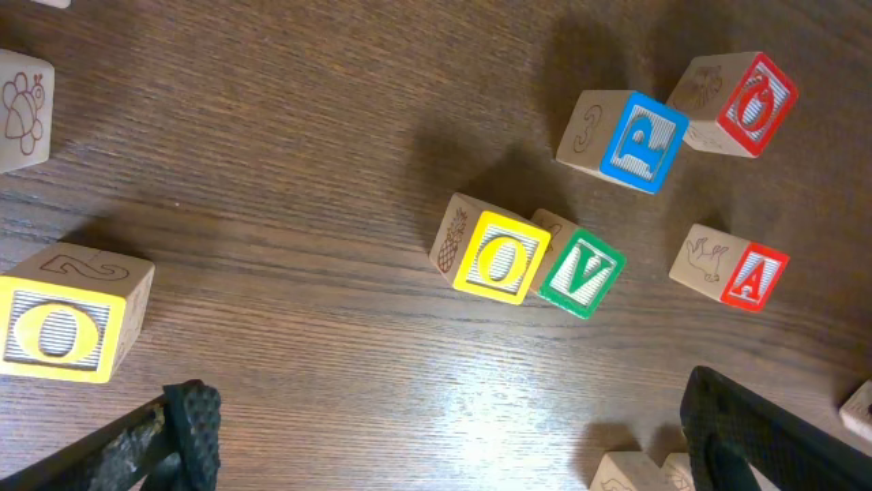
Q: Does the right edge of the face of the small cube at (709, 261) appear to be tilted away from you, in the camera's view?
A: no
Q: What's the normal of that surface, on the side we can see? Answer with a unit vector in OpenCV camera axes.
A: (-0.91, -0.22, -0.36)
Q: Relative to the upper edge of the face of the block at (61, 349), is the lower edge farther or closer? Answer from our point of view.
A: farther
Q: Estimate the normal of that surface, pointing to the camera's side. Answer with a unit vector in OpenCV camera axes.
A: (0.28, 0.32, -0.91)
